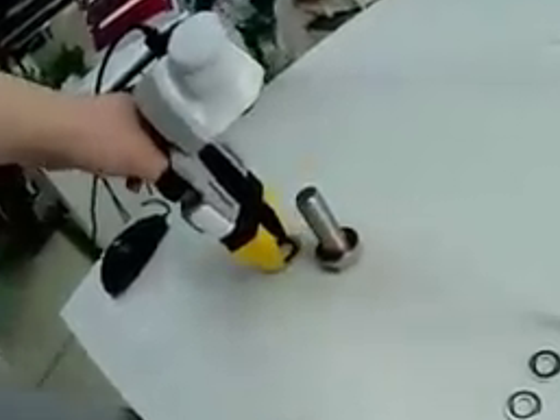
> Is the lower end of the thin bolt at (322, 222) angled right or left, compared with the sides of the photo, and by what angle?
Right by 31 degrees
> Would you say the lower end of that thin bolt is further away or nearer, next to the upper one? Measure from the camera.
Further away
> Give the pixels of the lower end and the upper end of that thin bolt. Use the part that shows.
(342, 255) and (303, 189)
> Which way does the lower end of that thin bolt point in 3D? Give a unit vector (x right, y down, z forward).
(0.49, 0.74, 0.46)
